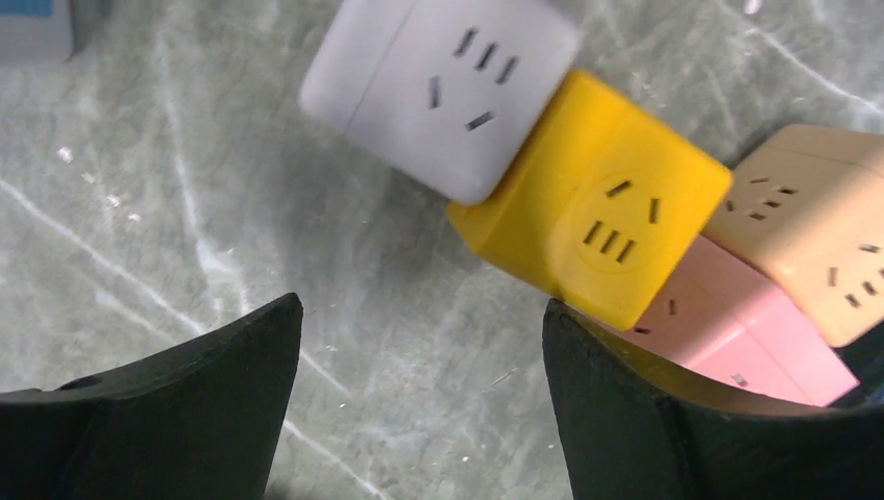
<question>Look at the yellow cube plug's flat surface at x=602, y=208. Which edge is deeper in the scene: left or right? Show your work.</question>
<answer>Normal (right, down, forward): x=0.14, y=0.29, z=-0.95
Result: right</answer>
